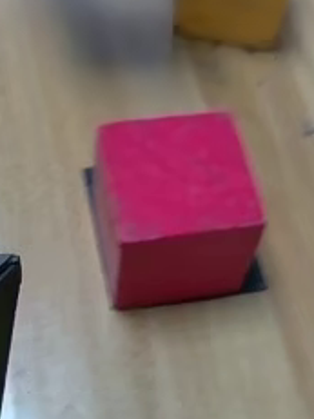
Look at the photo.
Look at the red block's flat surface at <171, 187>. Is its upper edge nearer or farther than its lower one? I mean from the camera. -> Farther
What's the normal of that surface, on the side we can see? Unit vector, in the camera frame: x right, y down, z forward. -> [0.09, -0.55, -0.83]
